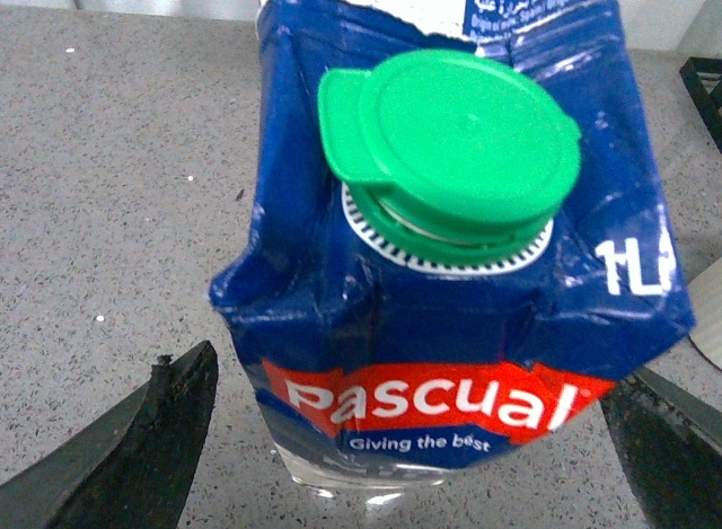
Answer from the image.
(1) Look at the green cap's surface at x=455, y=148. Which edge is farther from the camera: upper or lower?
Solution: upper
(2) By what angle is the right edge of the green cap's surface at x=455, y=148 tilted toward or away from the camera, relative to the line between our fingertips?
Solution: 5° away
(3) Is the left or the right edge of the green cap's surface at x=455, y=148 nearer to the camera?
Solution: left
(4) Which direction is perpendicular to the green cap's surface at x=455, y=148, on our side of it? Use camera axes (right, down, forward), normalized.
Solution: x=0.11, y=-0.44, z=-0.89
